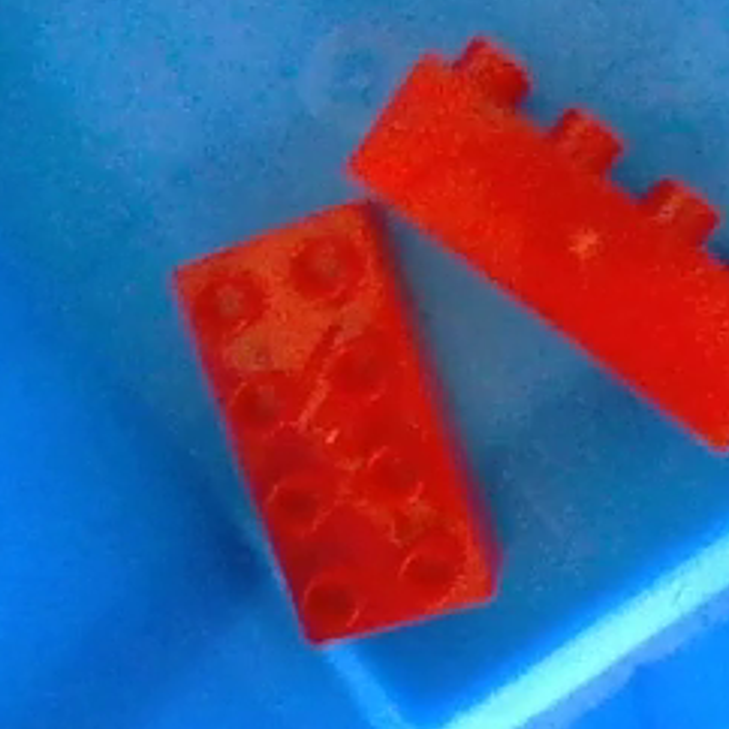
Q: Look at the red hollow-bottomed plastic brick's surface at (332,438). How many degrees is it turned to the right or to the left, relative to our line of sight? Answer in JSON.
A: {"direction": "left", "degrees": 6}
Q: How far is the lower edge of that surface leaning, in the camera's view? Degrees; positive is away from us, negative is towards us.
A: 8
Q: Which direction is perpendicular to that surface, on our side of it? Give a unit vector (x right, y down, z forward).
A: x=-0.08, y=0.07, z=-0.99
